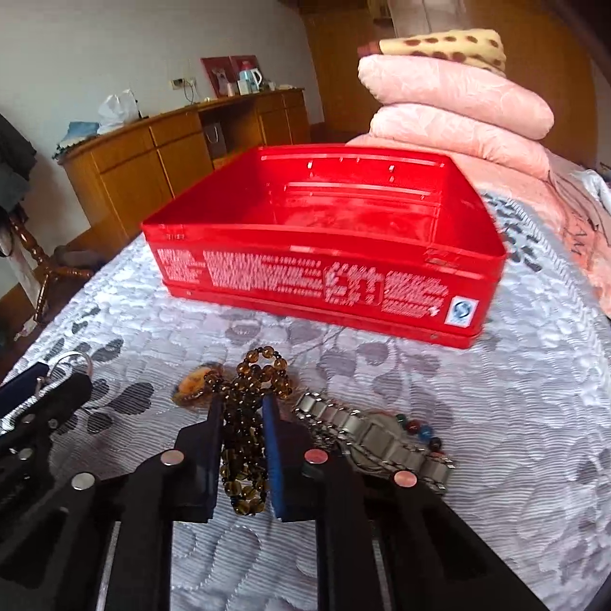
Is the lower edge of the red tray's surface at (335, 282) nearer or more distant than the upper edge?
more distant
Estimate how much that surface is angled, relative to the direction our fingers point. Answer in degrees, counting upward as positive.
-35
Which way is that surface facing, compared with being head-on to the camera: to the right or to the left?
left
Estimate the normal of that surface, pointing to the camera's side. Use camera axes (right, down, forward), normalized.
x=-0.30, y=0.64, z=-0.71
